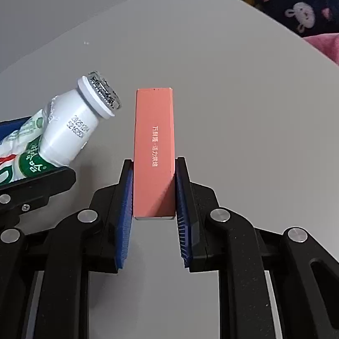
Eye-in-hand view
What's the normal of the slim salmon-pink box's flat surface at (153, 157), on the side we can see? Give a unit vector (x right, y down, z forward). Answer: [0.01, -0.26, -0.96]
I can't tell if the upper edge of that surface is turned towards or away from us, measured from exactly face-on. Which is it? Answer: Away
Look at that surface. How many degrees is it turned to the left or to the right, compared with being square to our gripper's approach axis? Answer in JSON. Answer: {"direction": "left", "degrees": 4}
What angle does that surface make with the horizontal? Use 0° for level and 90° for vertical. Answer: 13 deg
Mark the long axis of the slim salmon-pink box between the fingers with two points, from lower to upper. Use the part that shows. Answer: (153, 218) and (154, 88)
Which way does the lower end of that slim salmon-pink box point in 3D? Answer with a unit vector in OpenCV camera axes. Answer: [0.02, 0.96, -0.26]
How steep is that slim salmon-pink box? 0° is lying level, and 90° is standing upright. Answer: 7 deg
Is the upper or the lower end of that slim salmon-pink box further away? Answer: The upper end
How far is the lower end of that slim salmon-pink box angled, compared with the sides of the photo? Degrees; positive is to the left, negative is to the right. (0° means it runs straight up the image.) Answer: 0
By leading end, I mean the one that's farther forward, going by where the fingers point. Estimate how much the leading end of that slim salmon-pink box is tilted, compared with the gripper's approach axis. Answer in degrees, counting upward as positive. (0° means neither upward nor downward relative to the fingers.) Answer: 45
